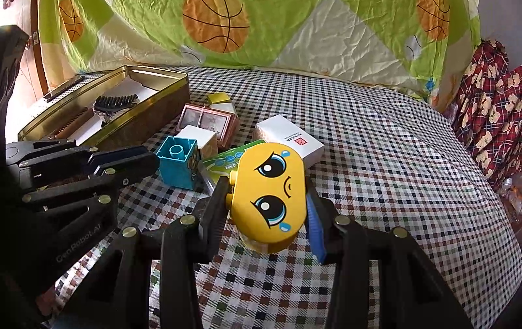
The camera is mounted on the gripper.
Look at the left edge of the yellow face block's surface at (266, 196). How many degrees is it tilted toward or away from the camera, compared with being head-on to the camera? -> 0 degrees
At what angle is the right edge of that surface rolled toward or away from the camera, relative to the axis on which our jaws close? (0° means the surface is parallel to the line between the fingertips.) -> toward the camera by 1 degree
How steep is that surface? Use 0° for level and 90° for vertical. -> 12 degrees
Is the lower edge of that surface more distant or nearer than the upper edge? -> nearer
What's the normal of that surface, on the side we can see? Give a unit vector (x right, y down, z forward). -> x=-0.02, y=-0.56, z=-0.83
